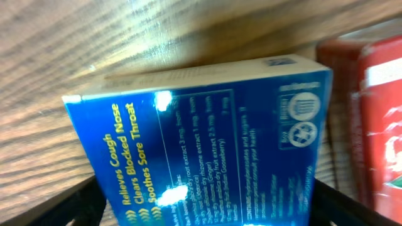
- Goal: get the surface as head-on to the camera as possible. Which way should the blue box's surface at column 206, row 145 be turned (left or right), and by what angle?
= turn it right by 1 deg
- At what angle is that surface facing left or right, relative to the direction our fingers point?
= left by 2 deg
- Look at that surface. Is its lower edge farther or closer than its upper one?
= farther
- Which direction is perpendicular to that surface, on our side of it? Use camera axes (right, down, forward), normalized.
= (-0.04, 0.38, -0.92)
